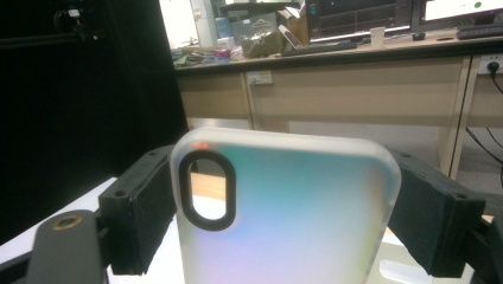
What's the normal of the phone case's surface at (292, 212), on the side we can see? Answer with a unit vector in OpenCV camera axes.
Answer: [-0.07, 0.37, -0.93]
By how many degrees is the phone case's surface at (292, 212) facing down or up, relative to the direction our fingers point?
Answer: Down by 4°.
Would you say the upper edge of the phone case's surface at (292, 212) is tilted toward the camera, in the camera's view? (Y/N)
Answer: Y
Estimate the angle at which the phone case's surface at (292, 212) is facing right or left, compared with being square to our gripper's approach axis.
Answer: Left by 4°.
